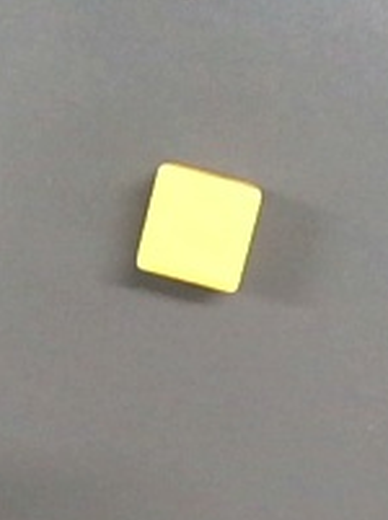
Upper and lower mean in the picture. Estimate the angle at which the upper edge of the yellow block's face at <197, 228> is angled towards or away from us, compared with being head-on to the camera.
2° towards
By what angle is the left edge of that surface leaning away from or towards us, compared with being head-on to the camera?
1° away
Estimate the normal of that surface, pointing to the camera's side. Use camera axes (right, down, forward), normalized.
x=-0.02, y=0.07, z=-1.00
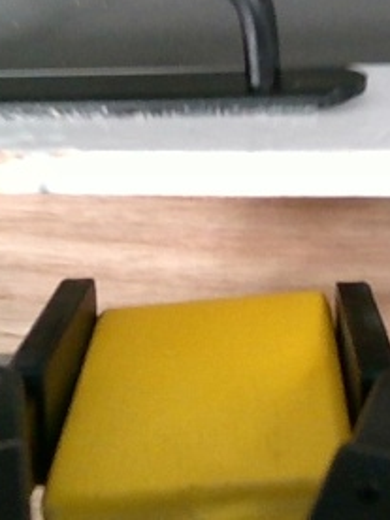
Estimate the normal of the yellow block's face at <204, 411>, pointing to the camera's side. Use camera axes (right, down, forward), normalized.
x=-0.10, y=-0.83, z=-0.54
